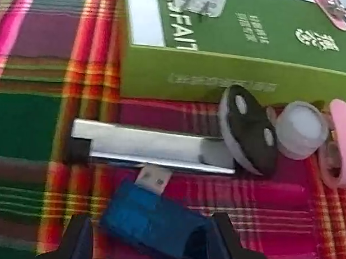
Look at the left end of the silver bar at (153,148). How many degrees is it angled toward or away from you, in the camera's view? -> Toward by 11 deg.
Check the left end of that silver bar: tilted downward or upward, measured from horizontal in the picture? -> Up.
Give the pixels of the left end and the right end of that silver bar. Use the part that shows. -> (71,135) and (236,161)
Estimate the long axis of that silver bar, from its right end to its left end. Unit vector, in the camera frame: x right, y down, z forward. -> (-0.96, -0.16, -0.23)
